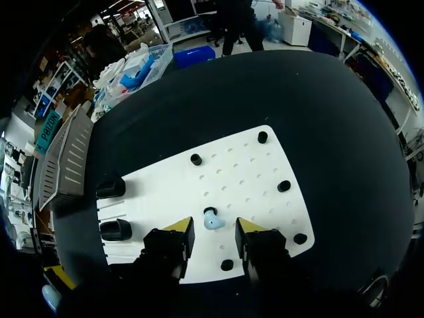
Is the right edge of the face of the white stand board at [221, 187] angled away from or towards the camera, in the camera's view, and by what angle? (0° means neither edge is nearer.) 7° towards the camera
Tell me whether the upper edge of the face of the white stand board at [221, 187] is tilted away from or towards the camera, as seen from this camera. away from the camera
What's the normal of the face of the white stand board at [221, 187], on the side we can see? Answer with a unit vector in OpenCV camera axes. [-0.19, -0.35, -0.92]
